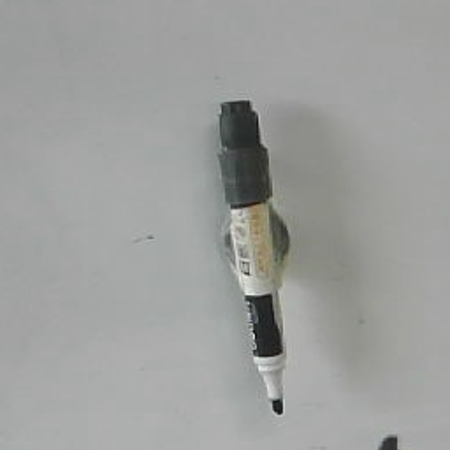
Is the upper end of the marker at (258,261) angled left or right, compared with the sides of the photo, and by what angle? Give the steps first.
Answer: Ends: upper (239,100); lower (276,414)
Result: 7° left
